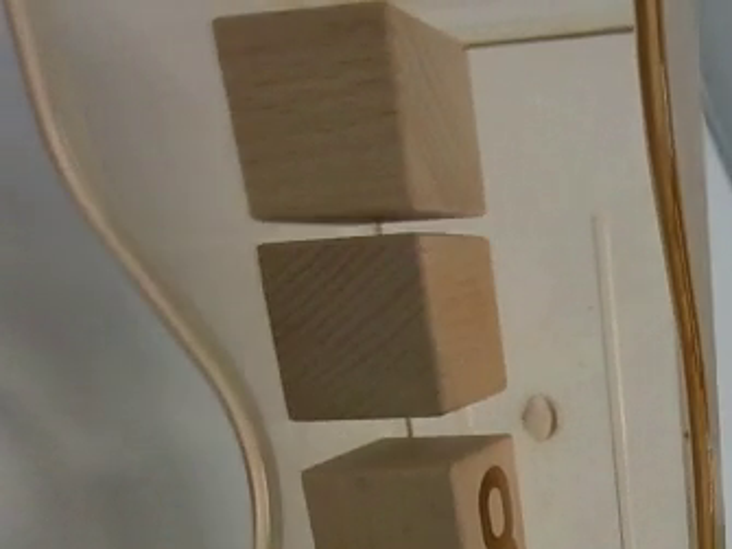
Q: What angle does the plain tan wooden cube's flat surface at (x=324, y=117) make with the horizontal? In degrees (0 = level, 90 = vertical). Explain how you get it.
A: Normal (right, down, forward): (-0.41, 0.01, -0.91)
Up: (0.69, -0.20, -0.69)
Result: 70°
